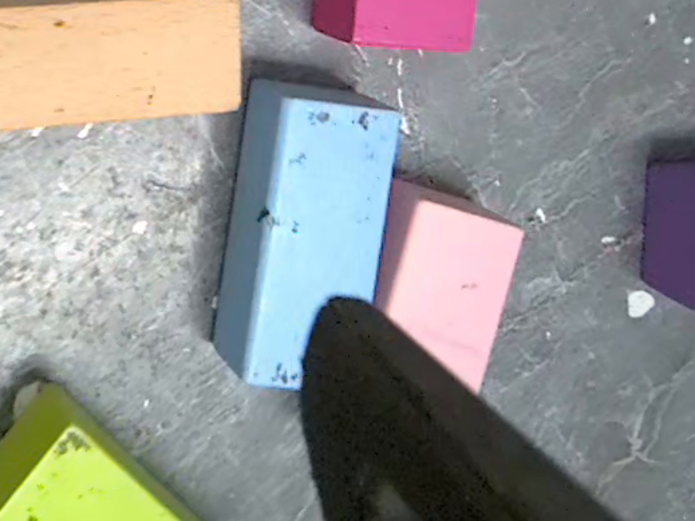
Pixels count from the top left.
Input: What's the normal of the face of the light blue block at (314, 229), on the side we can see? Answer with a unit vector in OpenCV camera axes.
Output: (0.54, 0.37, -0.76)
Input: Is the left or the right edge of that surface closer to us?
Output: left
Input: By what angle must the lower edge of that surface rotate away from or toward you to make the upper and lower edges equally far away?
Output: turn it toward me by 24°
